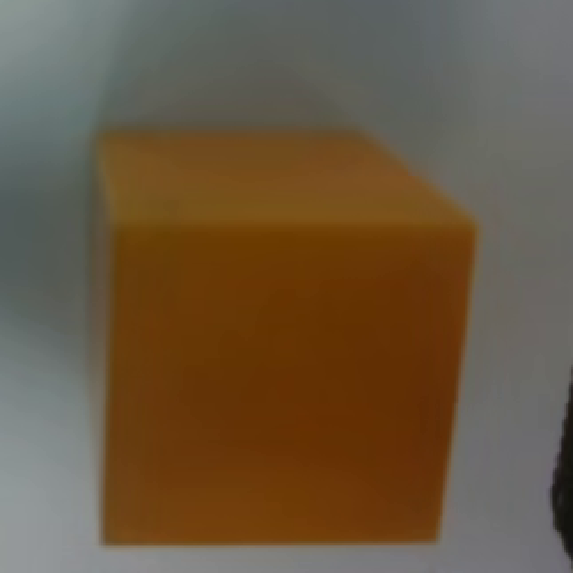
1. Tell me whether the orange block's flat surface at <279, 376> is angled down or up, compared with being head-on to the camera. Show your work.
Normal (right, down, forward): x=0.24, y=0.31, z=-0.92
Result: down
